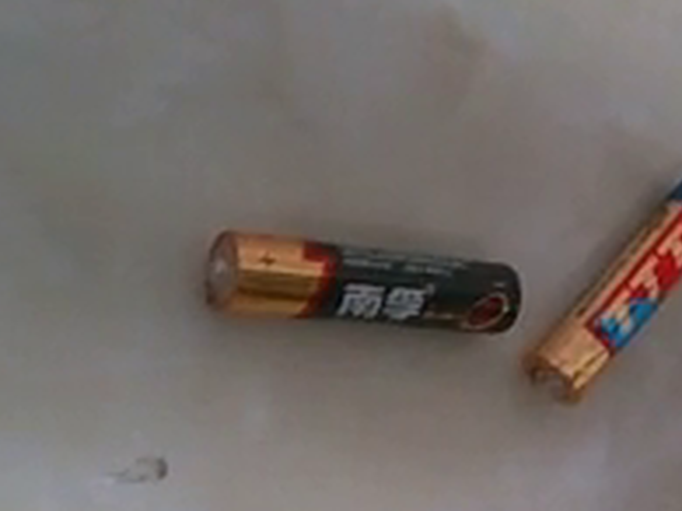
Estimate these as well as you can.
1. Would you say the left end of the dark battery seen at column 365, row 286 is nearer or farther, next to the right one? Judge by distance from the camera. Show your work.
Ends: left column 207, row 269; right column 519, row 303
Axis, right to left (right, down, forward): [-0.89, -0.10, -0.45]
Result: nearer
